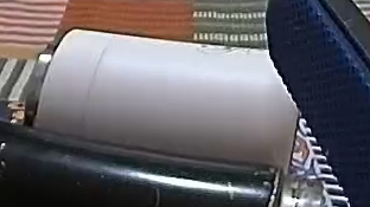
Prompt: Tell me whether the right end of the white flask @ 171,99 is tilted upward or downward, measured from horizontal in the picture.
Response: Downward

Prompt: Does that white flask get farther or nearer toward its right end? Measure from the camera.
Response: Nearer

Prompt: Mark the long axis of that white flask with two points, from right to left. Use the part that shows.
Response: 300,118 and 41,74

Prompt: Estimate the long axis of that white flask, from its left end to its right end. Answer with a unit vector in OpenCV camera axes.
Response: x=0.96, y=0.19, z=-0.18

